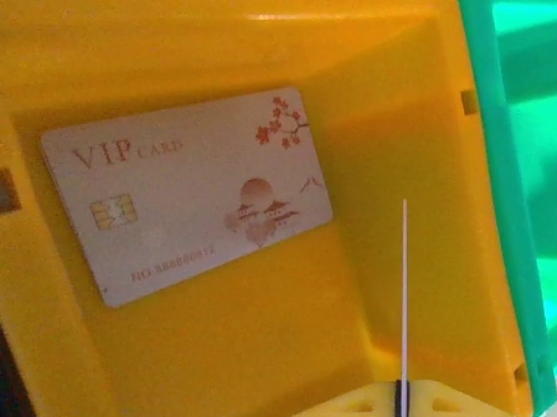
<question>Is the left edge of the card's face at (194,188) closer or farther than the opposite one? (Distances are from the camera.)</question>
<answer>Closer.</answer>
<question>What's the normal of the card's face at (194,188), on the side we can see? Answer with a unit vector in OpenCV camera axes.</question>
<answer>(0.44, 0.00, -0.90)</answer>
